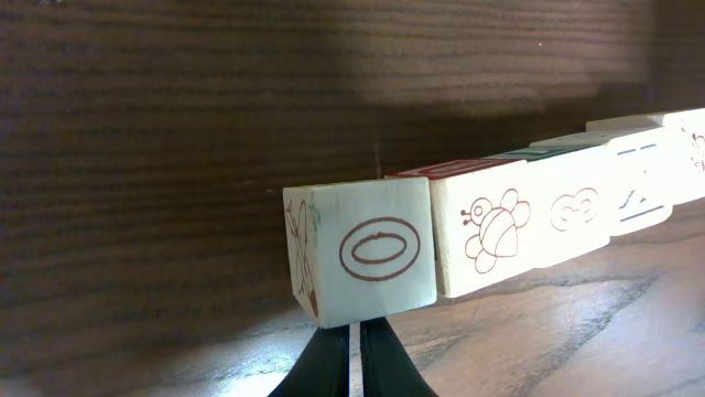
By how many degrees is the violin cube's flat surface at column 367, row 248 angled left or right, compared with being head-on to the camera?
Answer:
23° right
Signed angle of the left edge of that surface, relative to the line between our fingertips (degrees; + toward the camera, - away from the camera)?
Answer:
20
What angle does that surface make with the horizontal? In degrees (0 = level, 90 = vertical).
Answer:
2°
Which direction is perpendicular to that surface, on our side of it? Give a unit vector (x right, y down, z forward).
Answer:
[0.34, 0.05, -0.94]
